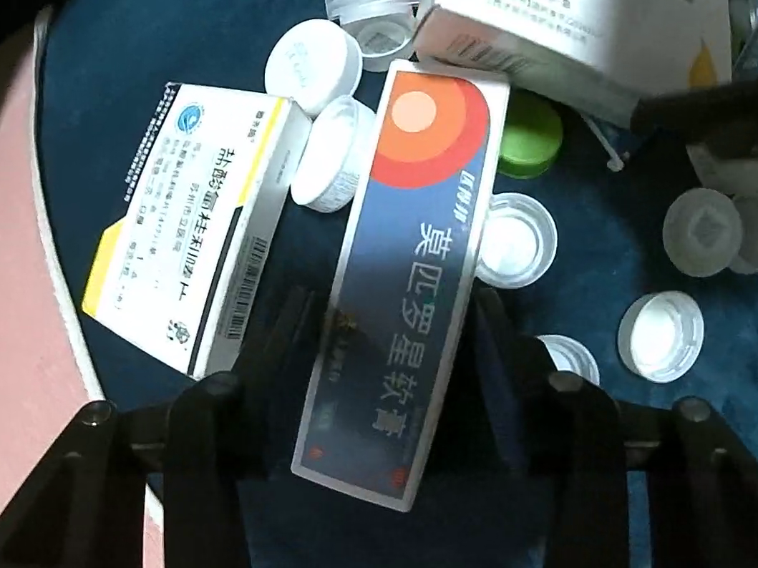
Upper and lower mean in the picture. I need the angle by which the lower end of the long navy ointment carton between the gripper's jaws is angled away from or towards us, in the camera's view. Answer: 2° away from us
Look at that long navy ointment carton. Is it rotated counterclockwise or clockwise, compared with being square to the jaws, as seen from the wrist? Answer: Clockwise
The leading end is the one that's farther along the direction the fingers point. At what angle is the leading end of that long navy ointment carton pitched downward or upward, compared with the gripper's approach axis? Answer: 64° upward
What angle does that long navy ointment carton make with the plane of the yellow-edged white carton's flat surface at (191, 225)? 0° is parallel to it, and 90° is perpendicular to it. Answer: 6°
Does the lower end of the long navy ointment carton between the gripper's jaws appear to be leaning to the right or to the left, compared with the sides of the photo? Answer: To the left
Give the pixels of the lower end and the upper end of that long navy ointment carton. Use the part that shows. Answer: (349, 500) and (455, 66)
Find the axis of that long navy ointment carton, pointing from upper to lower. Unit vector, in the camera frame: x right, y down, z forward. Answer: [-0.24, 0.97, 0.04]
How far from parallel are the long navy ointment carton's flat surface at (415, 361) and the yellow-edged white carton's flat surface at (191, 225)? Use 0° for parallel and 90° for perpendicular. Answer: 6°
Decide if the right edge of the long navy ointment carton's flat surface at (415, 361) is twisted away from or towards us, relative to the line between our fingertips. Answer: Towards us
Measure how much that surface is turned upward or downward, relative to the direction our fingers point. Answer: 29° upward
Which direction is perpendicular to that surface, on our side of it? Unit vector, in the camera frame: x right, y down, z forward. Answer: [-0.21, -0.02, -0.98]
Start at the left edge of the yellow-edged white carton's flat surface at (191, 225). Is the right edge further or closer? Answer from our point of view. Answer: Closer
